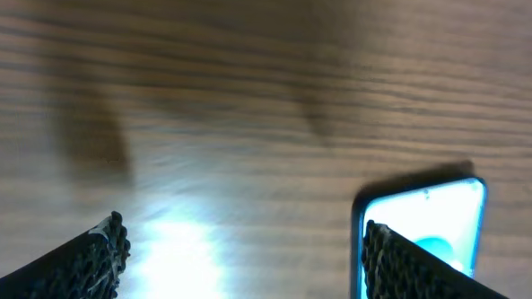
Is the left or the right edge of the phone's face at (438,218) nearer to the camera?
The left edge

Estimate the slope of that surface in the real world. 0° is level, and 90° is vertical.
2 degrees

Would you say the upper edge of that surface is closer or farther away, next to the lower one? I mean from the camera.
Closer

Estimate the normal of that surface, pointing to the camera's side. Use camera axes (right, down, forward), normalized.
[0.28, 0.28, -0.92]

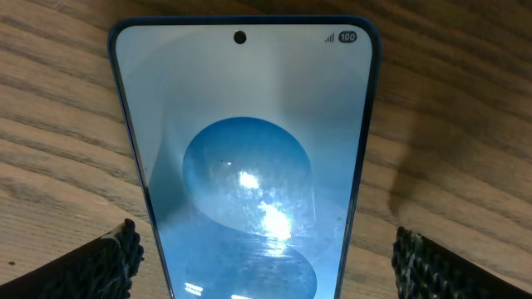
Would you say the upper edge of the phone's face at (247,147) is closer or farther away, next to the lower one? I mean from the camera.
Closer

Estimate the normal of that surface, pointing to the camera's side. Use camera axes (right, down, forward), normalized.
[-0.04, 0.43, -0.90]

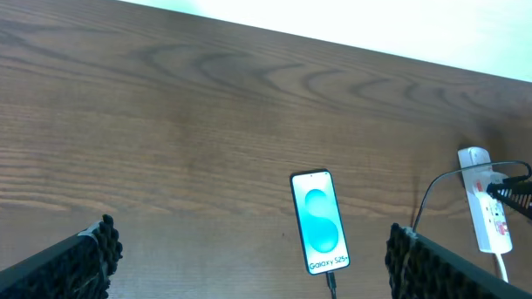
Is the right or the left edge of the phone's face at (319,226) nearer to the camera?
The left edge

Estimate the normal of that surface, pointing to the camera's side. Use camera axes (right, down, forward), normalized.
[0.28, -0.24, -0.93]

